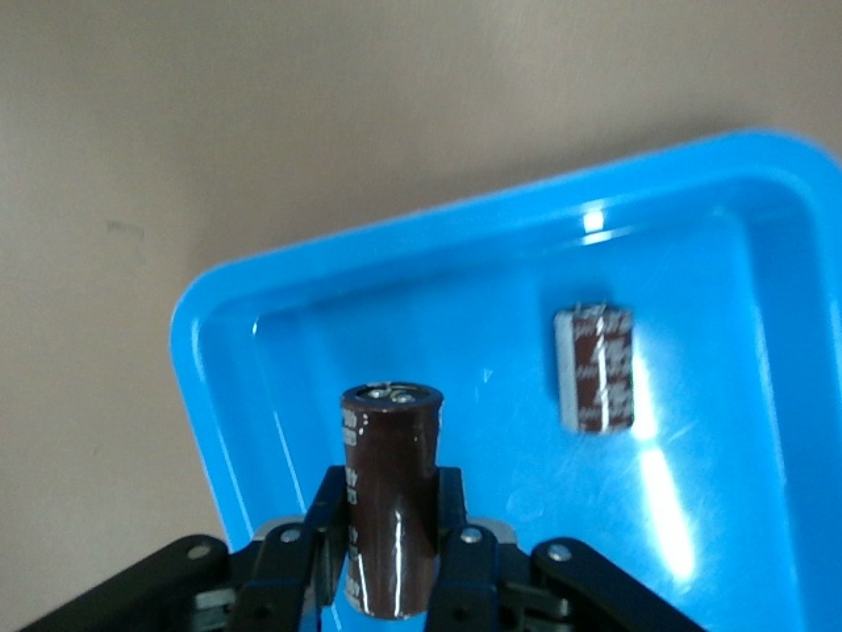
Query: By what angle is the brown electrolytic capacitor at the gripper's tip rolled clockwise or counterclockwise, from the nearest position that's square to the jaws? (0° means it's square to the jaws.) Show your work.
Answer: Ends: upper (392, 383); lower (389, 619)
Axis, lower to upper (right, down, forward): [0.02, -1.00, -0.07]
Fingers: [0.01, -0.08, 1.00]
Result: Clockwise by 2°
